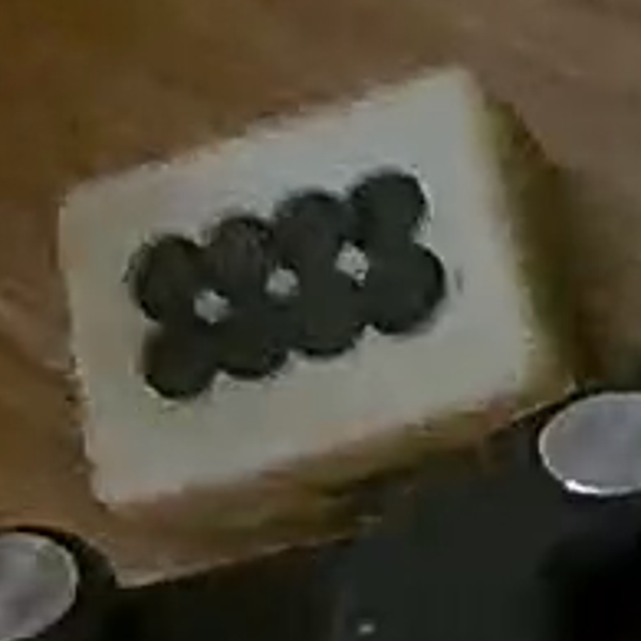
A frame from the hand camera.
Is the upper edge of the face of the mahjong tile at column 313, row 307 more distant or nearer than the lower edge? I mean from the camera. More distant
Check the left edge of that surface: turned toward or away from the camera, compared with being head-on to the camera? Away from the camera
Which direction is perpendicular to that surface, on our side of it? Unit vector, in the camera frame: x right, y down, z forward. [-0.39, -0.33, -0.86]
